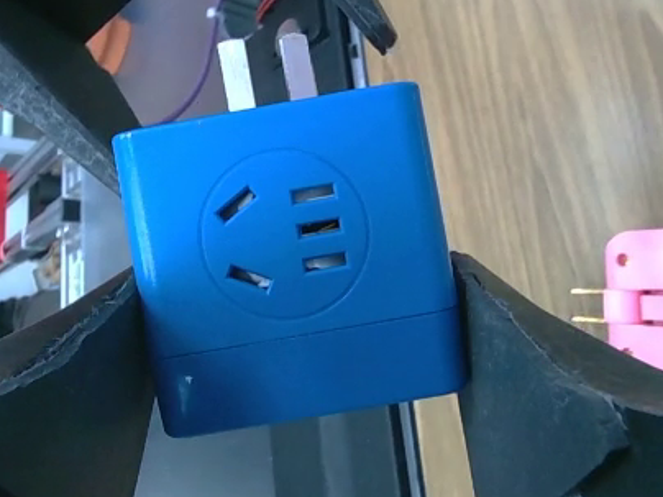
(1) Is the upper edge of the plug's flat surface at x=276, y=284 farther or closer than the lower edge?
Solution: Closer
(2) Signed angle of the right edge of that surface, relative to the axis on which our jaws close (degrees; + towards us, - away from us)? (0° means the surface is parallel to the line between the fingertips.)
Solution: 0
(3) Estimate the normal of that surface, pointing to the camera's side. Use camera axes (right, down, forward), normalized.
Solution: x=0.00, y=0.09, z=-1.00
